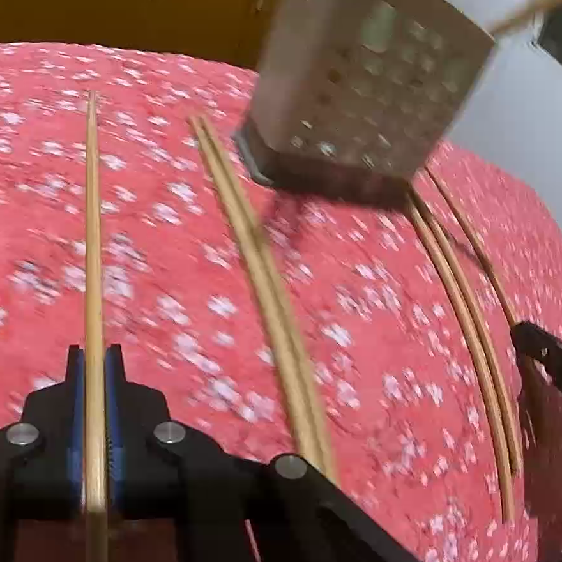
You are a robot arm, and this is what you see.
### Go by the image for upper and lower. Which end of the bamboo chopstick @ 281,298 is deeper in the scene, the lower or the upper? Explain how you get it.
Ends: upper 201,116; lower 333,488
Axis, lower to upper (right, down, forward): [-0.33, -0.81, 0.49]
Result: upper

